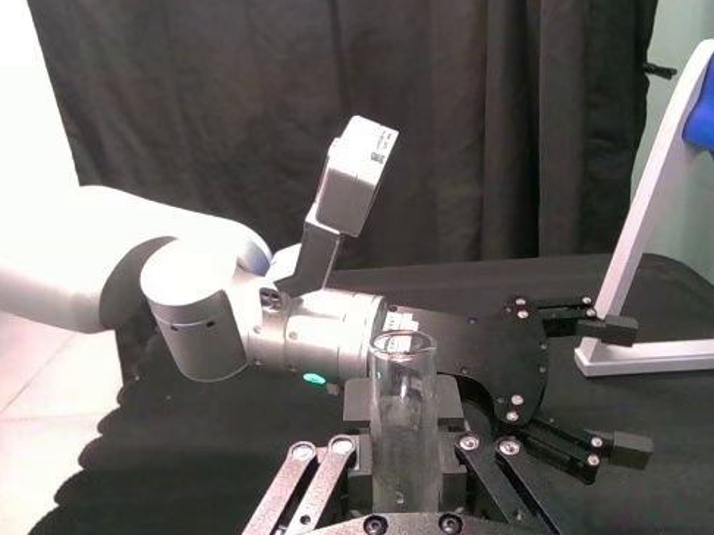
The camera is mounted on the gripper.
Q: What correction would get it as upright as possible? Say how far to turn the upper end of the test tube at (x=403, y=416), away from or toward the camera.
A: Turn it toward the camera by 29°
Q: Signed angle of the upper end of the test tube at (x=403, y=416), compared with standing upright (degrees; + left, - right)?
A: 1
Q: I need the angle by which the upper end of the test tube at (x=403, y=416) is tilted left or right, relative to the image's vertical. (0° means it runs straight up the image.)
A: Left by 3°
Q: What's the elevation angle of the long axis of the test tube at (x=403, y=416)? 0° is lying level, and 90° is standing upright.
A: 61°
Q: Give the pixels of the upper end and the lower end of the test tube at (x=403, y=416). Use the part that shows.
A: (x=398, y=330) and (x=409, y=512)
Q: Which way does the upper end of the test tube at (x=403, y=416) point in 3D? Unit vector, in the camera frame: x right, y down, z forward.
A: (-0.05, -1.00, 0.06)
